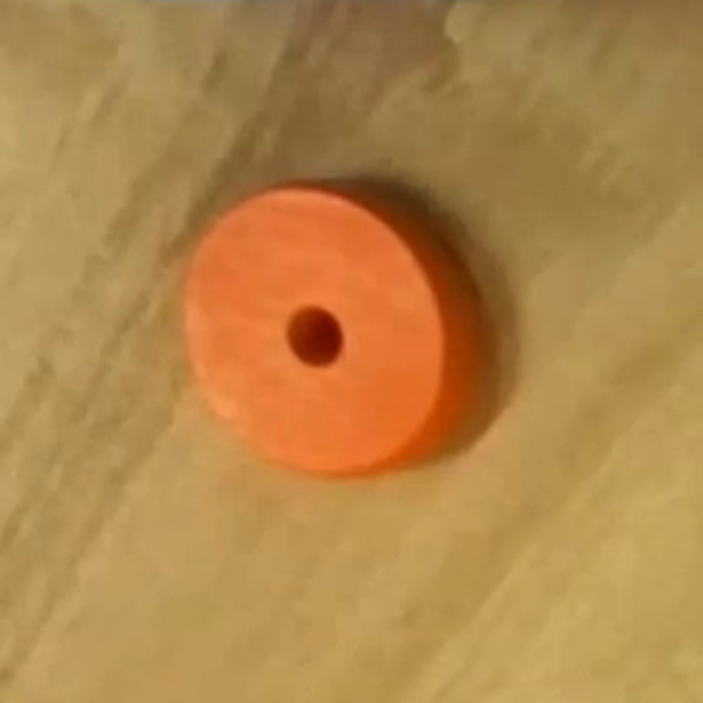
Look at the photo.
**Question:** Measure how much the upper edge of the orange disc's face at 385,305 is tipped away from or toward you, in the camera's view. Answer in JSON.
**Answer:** {"direction": "toward", "degrees": 3}

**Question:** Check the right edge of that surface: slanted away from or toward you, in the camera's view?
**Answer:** Toward.

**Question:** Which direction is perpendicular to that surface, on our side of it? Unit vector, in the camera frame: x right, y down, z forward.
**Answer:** [-0.45, 0.07, -0.89]

